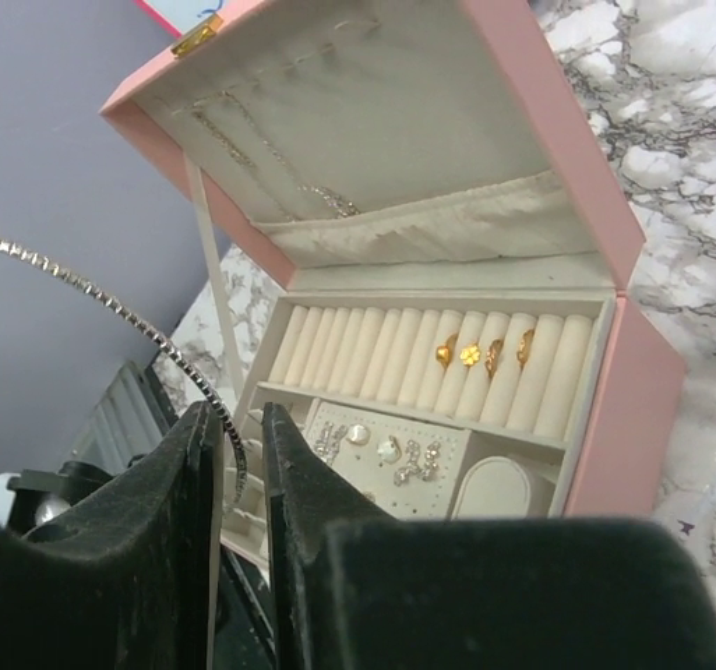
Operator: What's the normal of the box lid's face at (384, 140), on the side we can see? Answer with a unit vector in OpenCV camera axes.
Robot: x=-0.46, y=0.80, z=-0.39
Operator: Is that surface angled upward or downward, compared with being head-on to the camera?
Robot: down
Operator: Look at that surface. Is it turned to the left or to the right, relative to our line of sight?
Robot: left
